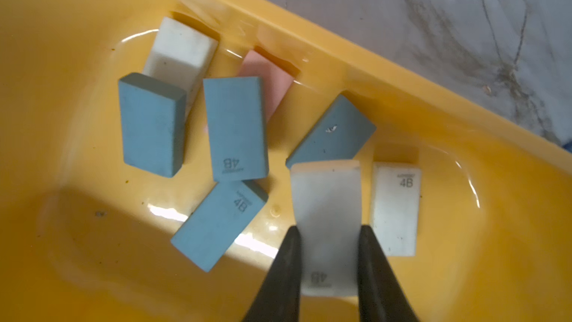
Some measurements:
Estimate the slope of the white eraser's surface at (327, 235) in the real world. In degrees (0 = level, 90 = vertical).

7 degrees

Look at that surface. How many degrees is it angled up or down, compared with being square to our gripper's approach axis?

Up by 24 degrees

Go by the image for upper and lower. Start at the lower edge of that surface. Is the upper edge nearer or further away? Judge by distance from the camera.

Nearer

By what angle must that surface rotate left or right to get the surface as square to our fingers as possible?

Turn it right by 3 degrees

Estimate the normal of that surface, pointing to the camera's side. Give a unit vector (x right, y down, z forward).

x=-0.22, y=0.27, z=-0.94

